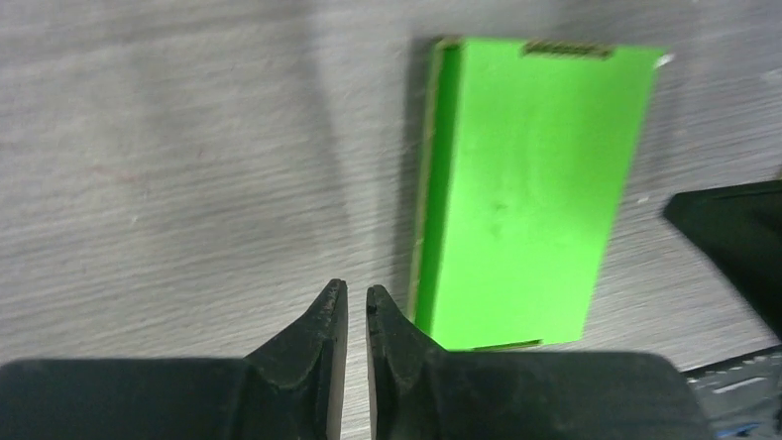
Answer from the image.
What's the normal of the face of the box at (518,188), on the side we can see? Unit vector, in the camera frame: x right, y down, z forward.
[0.26, 0.35, -0.90]
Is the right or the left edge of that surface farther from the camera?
right
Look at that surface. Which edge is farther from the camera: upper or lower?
lower
